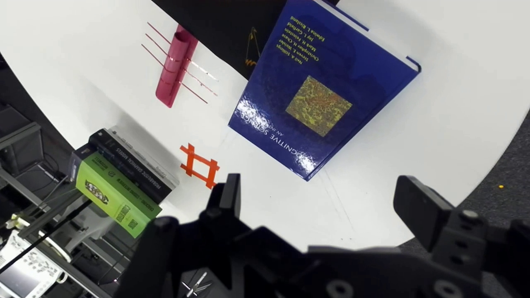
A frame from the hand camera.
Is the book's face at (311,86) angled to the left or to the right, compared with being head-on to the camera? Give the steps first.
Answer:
Normal (right, down, forward): x=-0.39, y=0.58, z=-0.72
Result: Left
